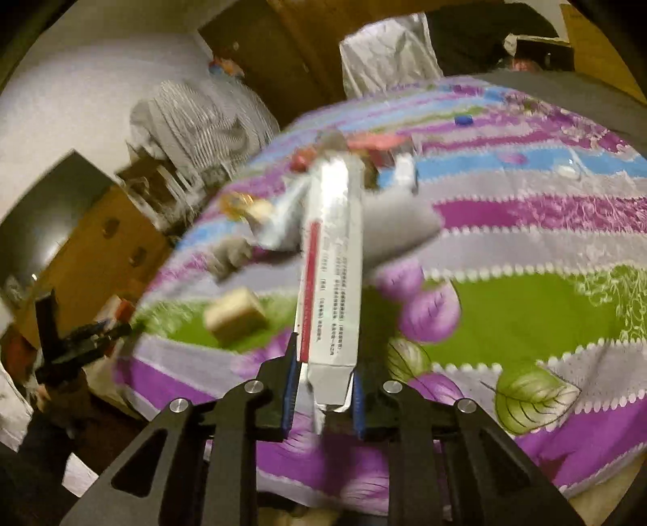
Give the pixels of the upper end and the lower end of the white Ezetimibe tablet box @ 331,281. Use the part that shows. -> 337,152 and 324,410
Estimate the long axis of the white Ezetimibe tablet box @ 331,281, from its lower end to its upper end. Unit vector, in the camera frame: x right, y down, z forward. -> [0.05, -0.96, 0.29]
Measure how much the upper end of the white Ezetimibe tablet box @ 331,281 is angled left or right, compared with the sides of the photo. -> Right by 3°
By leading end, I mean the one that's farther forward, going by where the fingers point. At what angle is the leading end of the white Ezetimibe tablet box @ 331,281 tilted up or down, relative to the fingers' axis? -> Up by 61°
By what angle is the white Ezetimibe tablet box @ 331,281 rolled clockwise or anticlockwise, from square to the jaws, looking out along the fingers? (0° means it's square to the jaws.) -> Clockwise by 3°
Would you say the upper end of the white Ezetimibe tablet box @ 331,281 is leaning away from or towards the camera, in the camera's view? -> Away
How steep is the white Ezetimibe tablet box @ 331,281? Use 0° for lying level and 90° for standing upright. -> 28°
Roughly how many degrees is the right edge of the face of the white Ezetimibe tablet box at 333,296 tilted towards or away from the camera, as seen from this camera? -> Away by 5°
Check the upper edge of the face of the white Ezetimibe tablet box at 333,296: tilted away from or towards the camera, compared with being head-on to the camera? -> Away
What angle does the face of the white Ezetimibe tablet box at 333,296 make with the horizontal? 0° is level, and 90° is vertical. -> 42°
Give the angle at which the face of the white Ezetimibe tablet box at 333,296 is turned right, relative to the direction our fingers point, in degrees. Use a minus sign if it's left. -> 3
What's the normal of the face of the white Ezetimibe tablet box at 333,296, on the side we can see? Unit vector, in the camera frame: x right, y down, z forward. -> [0.05, -0.29, -0.96]
